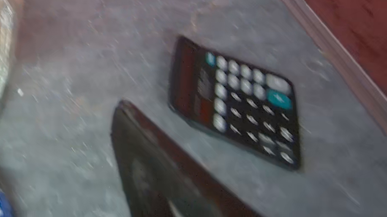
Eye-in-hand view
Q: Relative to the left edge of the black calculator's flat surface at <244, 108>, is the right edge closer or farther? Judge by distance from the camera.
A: farther
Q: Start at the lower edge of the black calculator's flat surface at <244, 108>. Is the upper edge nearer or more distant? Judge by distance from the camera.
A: more distant
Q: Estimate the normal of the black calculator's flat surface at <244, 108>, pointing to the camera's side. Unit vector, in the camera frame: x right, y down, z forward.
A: (0.36, -0.34, -0.87)
